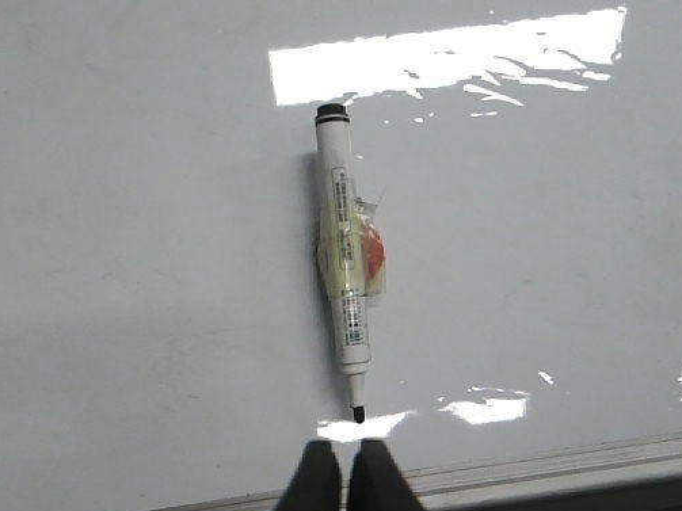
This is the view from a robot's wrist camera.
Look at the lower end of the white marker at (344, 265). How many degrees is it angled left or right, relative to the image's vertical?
5 deg right
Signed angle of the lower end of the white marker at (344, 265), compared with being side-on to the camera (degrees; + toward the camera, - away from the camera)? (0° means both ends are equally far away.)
6
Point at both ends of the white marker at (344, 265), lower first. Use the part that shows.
(358, 422) and (329, 104)
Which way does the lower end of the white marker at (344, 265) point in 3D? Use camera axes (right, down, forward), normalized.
(0.09, 0.99, -0.11)
